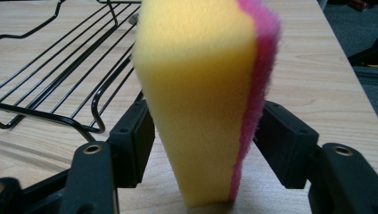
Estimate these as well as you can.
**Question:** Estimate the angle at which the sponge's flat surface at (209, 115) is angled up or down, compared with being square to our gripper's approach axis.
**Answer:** 30 deg down

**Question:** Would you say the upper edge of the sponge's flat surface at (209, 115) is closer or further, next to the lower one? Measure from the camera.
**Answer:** closer

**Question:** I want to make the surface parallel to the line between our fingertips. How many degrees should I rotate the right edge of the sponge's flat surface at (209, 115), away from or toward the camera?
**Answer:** turn it 2 deg toward the camera

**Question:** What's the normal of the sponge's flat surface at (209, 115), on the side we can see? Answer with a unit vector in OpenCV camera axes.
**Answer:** [0.03, 0.75, -0.66]

